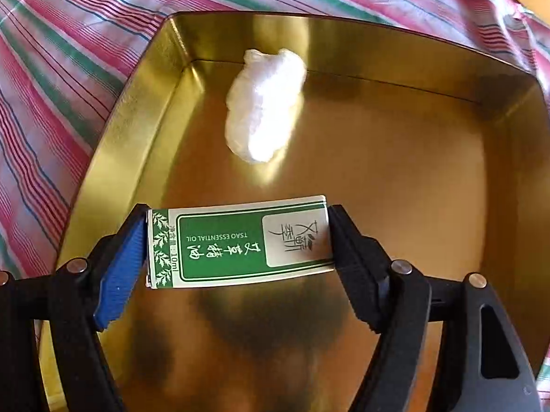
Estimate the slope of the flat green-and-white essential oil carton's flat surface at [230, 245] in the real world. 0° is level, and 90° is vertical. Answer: 10 degrees
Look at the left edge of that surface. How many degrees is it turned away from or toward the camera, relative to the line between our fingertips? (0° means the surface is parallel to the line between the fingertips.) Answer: toward the camera by 1 degree
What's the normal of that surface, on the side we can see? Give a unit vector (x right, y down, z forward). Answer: [0.15, -0.16, -0.98]
